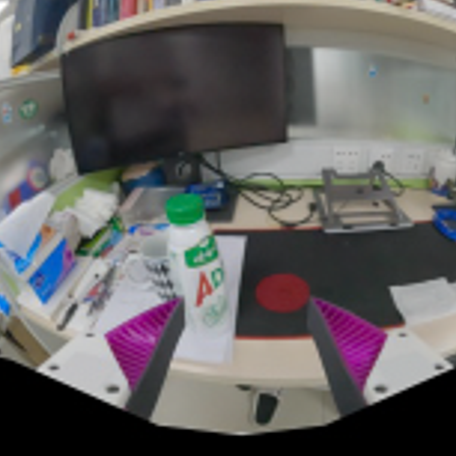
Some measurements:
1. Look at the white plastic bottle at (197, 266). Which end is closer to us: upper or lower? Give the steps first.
Ends: lower (215, 336); upper (181, 194)
Axis, upper to lower (right, down, forward): x=0.13, y=0.89, z=0.43
Result: Upper
